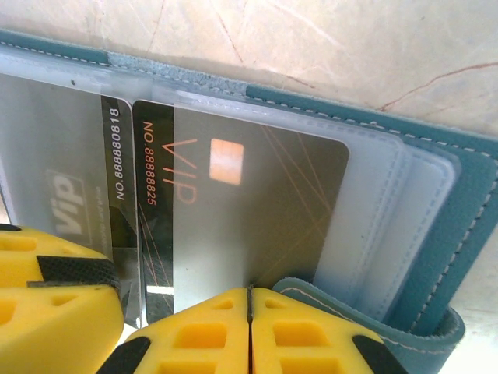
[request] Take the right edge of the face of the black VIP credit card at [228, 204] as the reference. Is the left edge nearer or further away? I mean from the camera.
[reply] Further away.
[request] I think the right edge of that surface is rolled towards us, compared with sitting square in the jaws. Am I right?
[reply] Yes.
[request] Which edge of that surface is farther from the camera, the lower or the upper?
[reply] Lower.
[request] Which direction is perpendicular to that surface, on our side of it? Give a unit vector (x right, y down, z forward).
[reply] (-0.30, 0.40, -0.86)
